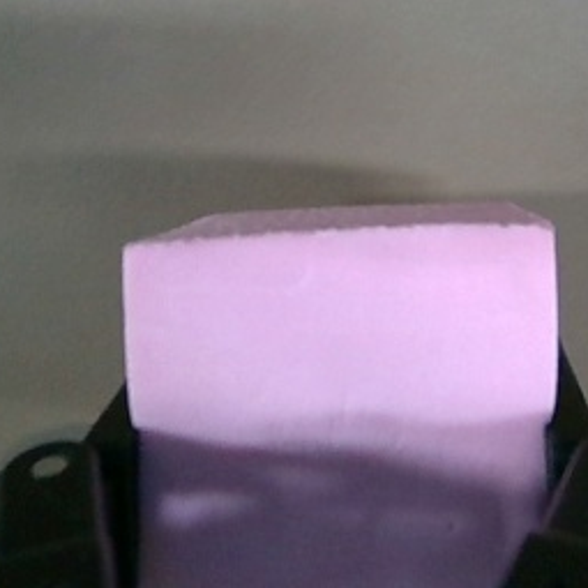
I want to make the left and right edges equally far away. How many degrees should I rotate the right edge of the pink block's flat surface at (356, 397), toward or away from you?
turn it away from me by 2°
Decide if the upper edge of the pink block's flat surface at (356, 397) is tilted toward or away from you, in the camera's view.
toward
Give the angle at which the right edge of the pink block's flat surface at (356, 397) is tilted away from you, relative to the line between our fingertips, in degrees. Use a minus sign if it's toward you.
1
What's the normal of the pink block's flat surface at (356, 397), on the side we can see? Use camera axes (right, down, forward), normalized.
(-0.11, 0.22, -0.97)
